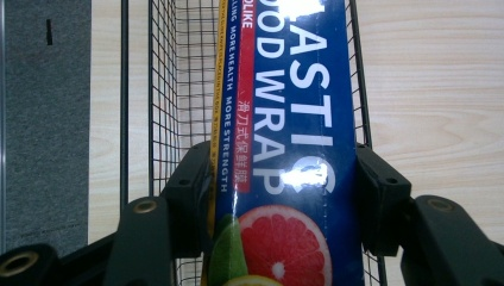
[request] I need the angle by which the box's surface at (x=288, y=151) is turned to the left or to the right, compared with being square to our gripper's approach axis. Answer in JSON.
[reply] {"direction": "right", "degrees": 7}
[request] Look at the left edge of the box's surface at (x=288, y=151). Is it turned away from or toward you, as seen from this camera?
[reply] Toward
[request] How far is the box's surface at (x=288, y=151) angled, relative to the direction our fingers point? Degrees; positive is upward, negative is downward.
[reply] 32
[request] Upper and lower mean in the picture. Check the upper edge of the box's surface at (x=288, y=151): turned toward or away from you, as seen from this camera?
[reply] Away
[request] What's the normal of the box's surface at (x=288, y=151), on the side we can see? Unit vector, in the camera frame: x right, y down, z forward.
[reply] x=0.10, y=-0.24, z=-0.97
